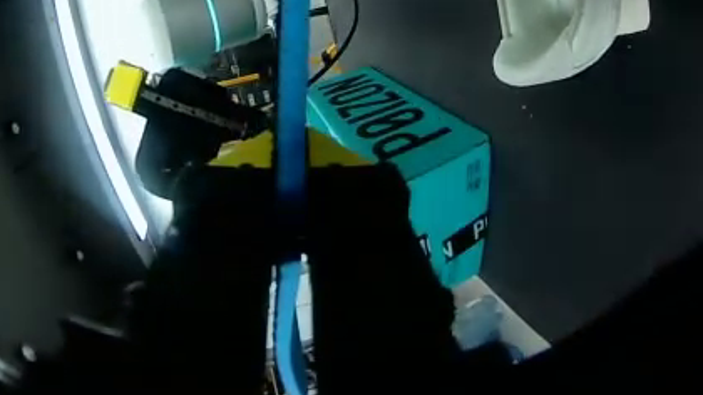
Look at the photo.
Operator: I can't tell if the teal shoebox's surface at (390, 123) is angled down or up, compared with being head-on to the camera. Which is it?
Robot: up
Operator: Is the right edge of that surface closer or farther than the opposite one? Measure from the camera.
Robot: closer
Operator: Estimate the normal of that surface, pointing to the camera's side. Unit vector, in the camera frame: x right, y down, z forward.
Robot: [-0.16, -0.75, -0.64]
